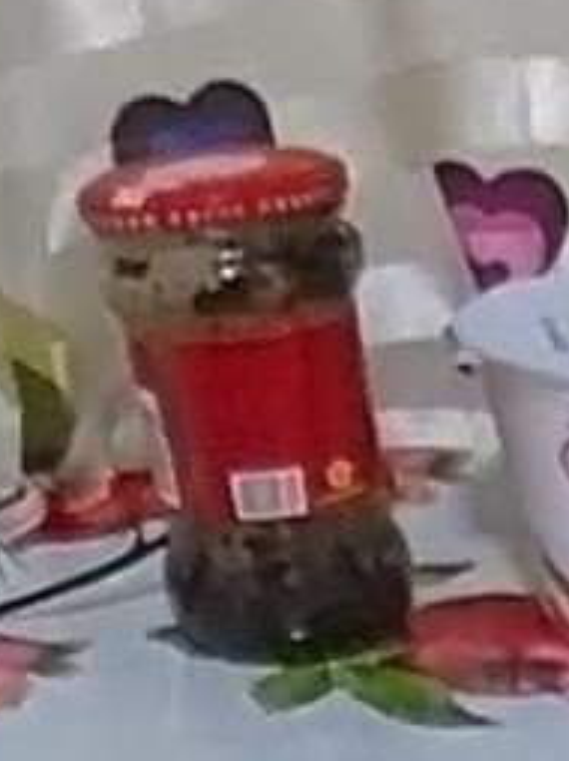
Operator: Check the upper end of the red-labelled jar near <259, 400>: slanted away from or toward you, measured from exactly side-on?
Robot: Toward.
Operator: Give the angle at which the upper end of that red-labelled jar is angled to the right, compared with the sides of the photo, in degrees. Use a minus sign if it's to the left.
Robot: -11
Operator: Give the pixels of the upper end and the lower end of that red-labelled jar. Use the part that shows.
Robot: <206, 148> and <304, 655>
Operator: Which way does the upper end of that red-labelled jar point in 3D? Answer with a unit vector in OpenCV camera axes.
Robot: (-0.13, -0.94, -0.30)
